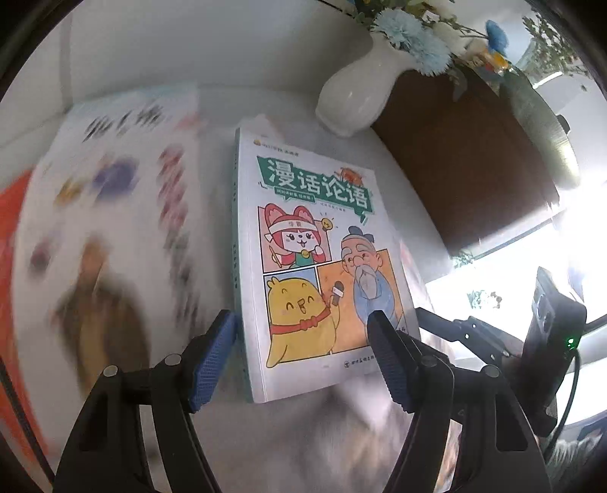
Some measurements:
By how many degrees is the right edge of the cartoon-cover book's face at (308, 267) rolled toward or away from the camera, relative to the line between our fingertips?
27° away from the camera.
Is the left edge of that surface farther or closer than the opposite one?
Closer.
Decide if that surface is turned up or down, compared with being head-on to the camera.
Up.
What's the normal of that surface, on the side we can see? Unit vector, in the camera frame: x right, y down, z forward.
x=0.47, y=-0.40, z=-0.79
